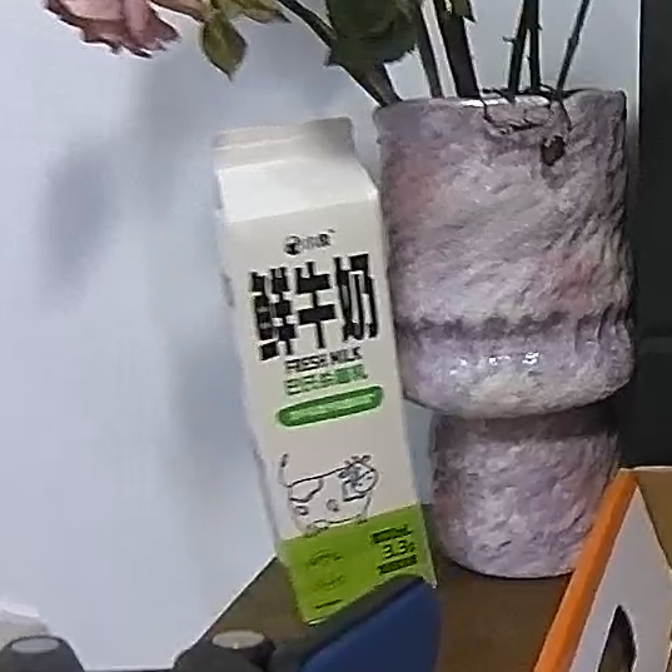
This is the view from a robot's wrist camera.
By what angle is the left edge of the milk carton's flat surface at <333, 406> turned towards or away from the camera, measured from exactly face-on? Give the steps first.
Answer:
Normal (right, down, forward): (0.20, 0.18, -0.96)
Result: 12 deg towards the camera
